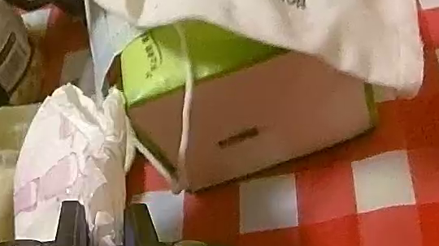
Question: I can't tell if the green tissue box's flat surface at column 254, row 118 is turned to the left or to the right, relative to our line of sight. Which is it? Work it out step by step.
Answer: Normal (right, down, forward): [0.20, 0.78, -0.59]
Result: right

